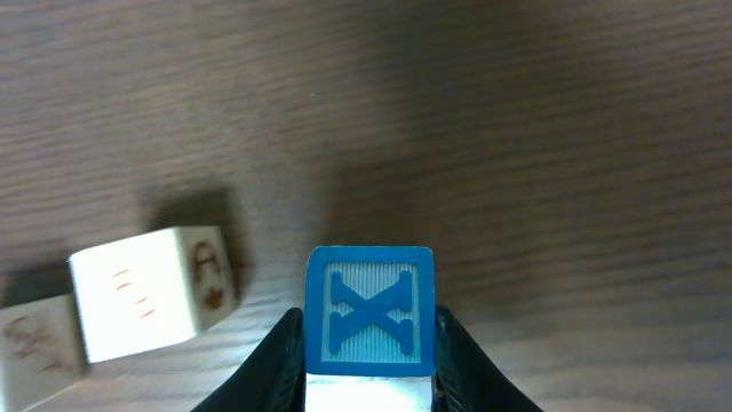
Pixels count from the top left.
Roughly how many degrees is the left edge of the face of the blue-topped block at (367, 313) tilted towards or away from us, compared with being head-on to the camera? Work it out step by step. Normal (right, down, forward): (-0.01, -0.33, -0.94)
Result: away from us by 1°
